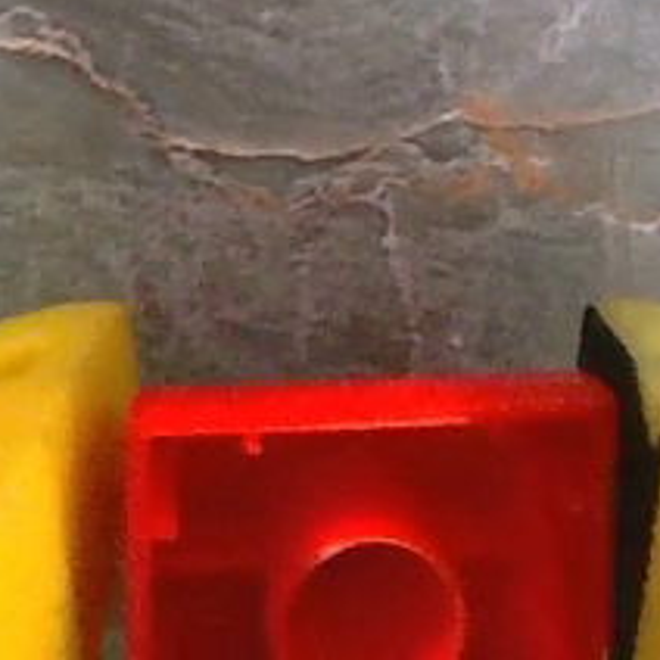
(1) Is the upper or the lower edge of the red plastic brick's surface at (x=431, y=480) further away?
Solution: The lower edge.
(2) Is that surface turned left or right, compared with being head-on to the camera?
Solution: Right.
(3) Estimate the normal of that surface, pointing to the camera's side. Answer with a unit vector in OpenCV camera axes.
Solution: [0.09, 0.39, -0.92]
